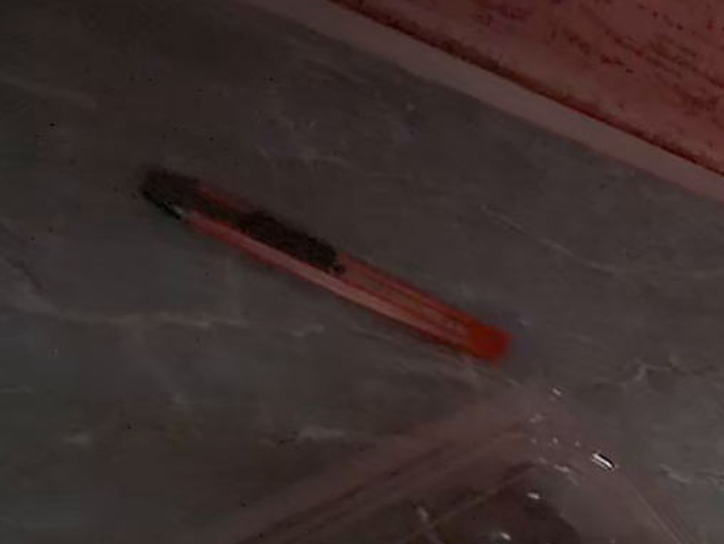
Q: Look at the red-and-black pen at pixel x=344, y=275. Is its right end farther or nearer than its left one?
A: farther
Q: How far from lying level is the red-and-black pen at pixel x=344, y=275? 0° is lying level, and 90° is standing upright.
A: 4 degrees
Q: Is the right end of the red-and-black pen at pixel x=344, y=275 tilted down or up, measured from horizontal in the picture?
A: down
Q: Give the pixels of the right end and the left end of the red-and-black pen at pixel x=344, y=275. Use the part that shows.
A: x=506, y=353 and x=143, y=179
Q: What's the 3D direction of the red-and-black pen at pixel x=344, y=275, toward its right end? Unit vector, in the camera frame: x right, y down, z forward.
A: (0.88, 0.44, 0.16)
